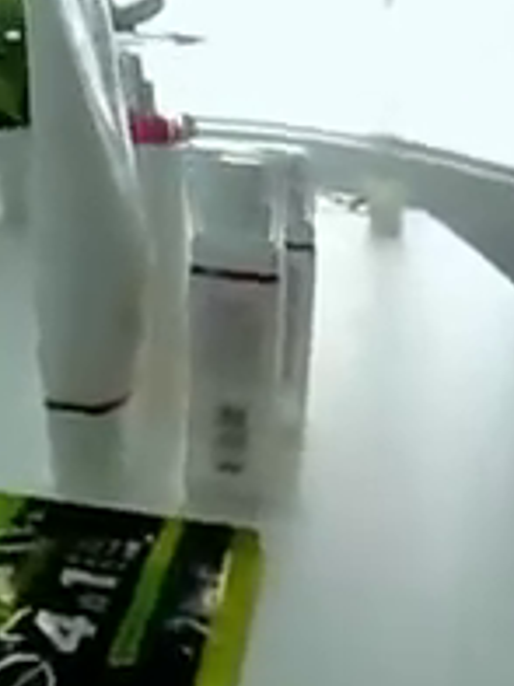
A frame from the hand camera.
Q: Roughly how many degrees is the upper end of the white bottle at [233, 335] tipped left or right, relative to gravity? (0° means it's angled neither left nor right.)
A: Left by 1 degree.
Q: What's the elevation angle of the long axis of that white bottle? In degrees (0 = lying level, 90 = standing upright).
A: 87 degrees.
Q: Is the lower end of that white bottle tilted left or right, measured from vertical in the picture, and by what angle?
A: Left by 1 degree.
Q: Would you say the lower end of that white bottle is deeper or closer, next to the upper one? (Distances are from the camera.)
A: Deeper.
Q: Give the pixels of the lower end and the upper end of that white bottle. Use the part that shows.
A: [223, 512] and [231, 160]
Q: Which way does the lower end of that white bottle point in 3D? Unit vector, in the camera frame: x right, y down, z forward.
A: (-0.07, 0.97, 0.23)
